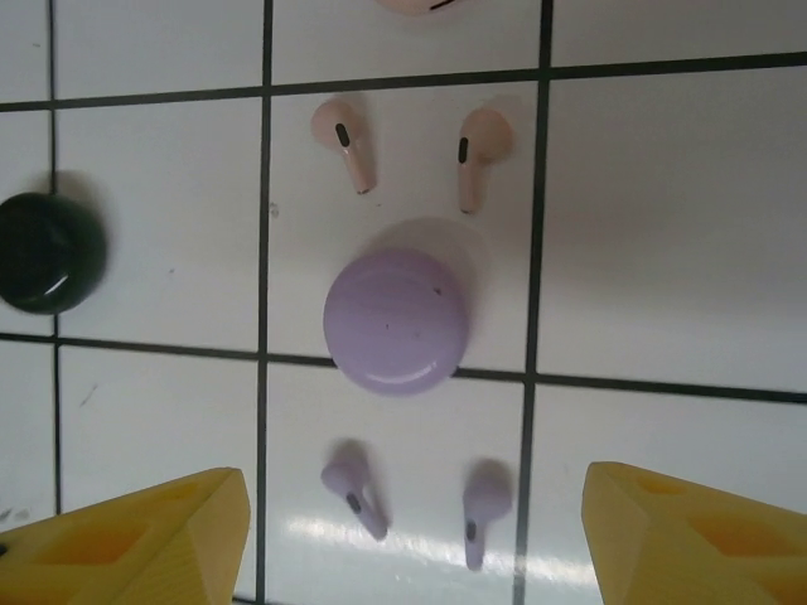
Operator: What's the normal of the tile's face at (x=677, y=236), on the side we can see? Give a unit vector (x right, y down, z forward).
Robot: x=-0.24, y=0.04, z=-0.97
